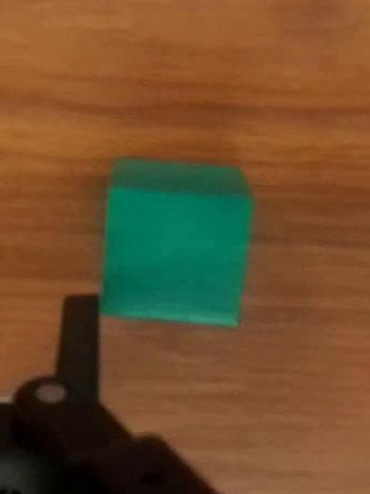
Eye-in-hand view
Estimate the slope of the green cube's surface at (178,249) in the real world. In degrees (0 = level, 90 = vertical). 7 degrees
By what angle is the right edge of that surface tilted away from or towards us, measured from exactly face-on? towards by 2 degrees
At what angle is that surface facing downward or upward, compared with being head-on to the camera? down by 11 degrees
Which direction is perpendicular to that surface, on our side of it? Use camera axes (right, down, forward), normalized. [-0.02, 0.19, -0.98]
